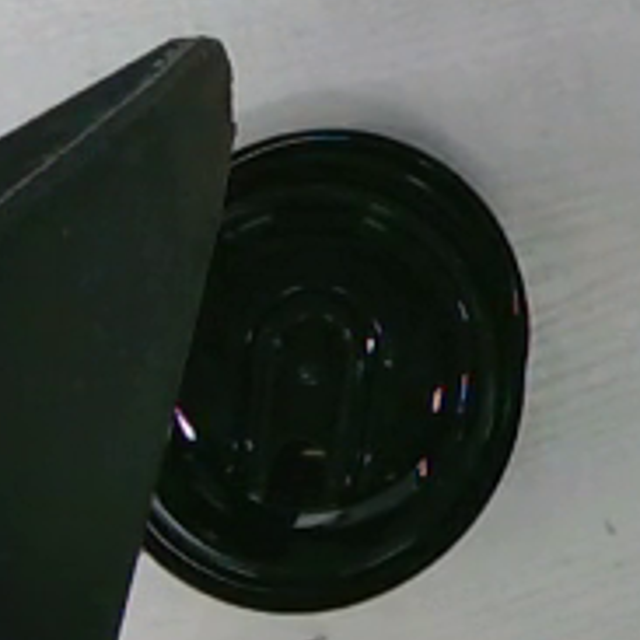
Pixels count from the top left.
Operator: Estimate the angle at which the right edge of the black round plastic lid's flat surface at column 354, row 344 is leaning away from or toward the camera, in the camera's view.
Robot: 0 degrees
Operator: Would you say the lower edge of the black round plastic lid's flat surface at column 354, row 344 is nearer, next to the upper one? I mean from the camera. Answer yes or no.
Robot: No
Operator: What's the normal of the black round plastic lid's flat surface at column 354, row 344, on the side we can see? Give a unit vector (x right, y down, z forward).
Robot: [-0.03, 0.18, -0.98]
